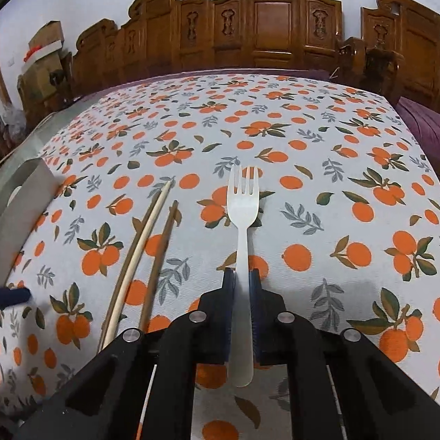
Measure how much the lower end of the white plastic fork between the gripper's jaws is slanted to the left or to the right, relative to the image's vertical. left by 1°
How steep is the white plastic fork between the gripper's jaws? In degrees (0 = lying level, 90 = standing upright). 1°
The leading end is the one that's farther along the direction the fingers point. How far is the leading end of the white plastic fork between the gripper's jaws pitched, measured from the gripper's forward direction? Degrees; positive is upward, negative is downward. 39
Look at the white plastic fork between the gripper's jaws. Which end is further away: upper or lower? upper
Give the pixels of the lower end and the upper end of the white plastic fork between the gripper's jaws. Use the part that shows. (240, 387) and (244, 165)
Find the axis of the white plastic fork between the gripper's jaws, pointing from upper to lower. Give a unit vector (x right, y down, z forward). x=-0.08, y=0.80, z=-0.59
